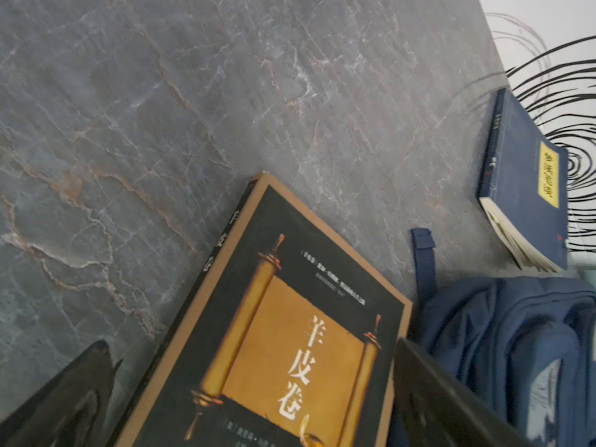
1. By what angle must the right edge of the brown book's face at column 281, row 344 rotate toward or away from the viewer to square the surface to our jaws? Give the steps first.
Normal (right, down, forward): [0.61, -0.07, -0.79]
Line between the fingertips: [0.99, -0.01, 0.15]
Result: turn it toward the viewer by 29 degrees
